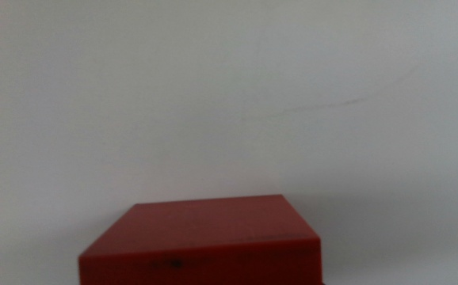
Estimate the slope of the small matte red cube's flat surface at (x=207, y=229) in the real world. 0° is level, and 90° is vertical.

86 deg

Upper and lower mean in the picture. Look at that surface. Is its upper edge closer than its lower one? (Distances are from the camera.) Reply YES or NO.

NO

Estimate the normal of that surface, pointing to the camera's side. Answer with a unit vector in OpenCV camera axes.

x=-0.06, y=-1.00, z=-0.07

